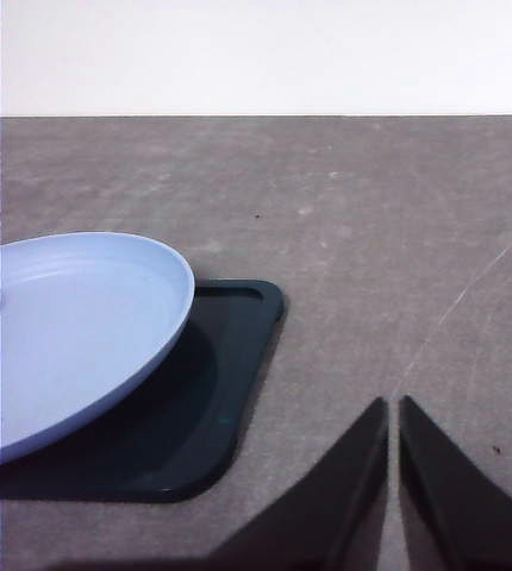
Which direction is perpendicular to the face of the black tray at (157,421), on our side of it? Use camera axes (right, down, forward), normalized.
x=-0.17, y=-0.83, z=-0.53
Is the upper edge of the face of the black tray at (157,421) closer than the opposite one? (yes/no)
No.
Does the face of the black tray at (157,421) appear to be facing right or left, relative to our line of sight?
Left.
